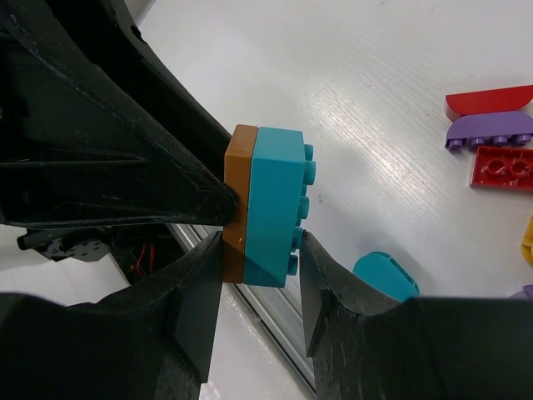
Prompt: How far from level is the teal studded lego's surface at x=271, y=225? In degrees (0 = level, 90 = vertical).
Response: 40 deg.

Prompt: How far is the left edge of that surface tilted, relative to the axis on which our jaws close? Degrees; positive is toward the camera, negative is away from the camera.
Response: -1

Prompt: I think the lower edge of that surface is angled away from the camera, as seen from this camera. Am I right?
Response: Yep.

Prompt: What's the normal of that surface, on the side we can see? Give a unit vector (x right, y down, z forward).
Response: [-0.04, 0.47, -0.88]

